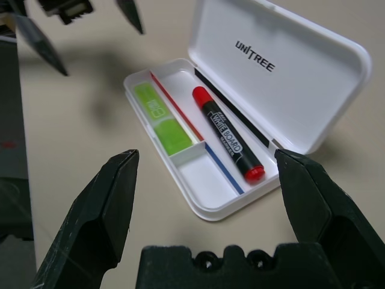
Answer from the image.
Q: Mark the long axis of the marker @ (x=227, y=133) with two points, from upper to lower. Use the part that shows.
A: (x=195, y=87) and (x=259, y=180)
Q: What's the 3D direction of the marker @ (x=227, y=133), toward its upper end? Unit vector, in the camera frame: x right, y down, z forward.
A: x=-0.37, y=-0.70, z=0.61
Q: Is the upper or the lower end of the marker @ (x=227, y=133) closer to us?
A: The lower end.
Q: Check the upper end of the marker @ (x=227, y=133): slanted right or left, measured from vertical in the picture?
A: Left.
